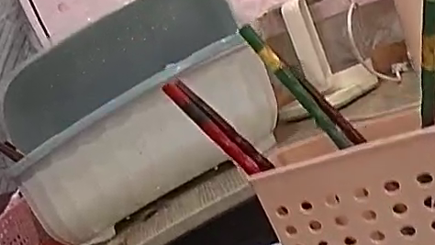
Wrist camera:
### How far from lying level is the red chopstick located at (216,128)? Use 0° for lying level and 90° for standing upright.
69 degrees

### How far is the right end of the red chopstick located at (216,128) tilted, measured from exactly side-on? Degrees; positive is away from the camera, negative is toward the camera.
-5

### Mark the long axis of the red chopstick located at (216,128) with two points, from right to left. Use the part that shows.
(264,176) and (168,80)

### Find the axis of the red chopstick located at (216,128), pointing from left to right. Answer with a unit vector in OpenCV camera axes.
[0.70, 0.71, -0.10]

